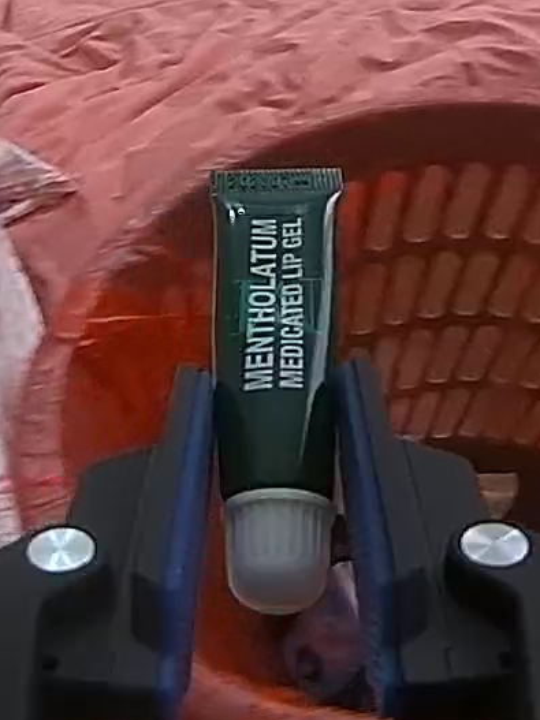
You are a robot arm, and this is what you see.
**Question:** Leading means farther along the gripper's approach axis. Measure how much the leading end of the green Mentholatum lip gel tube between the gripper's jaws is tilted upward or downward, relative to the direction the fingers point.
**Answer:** 33° up.

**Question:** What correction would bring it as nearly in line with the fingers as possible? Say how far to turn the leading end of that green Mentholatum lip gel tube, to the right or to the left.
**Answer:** 0°.

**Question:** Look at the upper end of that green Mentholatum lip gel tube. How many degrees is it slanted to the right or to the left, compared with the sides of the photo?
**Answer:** 0°.

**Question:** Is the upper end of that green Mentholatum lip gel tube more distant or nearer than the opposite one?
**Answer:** More distant.

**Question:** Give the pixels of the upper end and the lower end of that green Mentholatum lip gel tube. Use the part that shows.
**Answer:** (x=275, y=167) and (x=278, y=620)

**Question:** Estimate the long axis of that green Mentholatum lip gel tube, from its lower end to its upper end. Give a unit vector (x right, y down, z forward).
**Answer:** (0.00, -0.86, 0.50)

